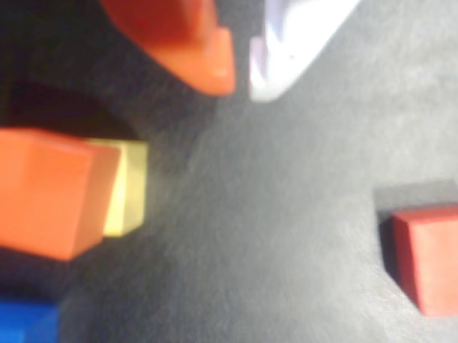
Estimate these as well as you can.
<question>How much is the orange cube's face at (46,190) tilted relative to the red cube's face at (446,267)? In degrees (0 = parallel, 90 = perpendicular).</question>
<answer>6 deg</answer>
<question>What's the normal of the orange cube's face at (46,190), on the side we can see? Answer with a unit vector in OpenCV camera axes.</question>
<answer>[-0.05, -0.03, -1.00]</answer>
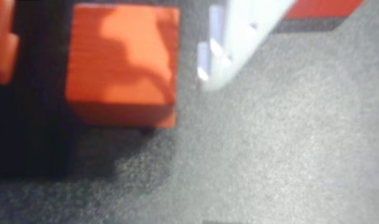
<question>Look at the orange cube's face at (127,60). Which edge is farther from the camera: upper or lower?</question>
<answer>the upper edge</answer>
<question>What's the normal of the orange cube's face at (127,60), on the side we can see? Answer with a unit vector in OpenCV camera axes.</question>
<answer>[0.07, -0.25, -0.97]</answer>
